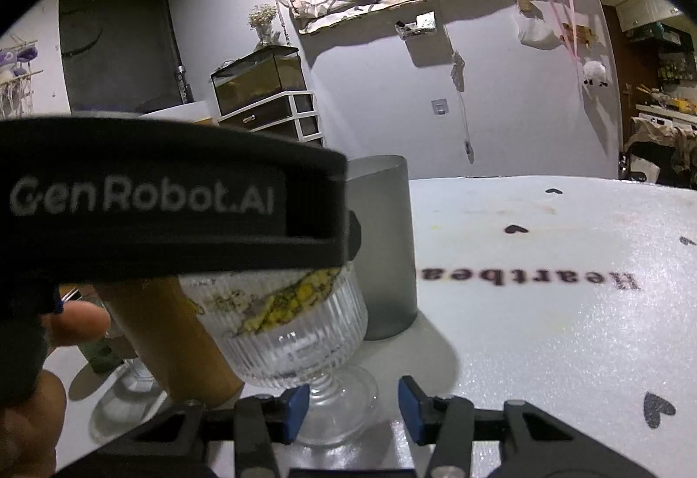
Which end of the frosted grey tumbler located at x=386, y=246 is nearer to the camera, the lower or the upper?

The upper end.

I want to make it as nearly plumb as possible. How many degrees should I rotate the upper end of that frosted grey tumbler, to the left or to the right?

Turn it to the left by 6°.

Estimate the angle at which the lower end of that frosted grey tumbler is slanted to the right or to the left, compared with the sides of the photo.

To the right by 4°.

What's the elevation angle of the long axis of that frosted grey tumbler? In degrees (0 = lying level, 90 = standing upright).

83°.

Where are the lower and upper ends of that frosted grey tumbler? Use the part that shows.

x=392, y=338 and x=379, y=155

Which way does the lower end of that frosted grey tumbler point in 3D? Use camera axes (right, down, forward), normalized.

(0.12, 0.91, 0.40)

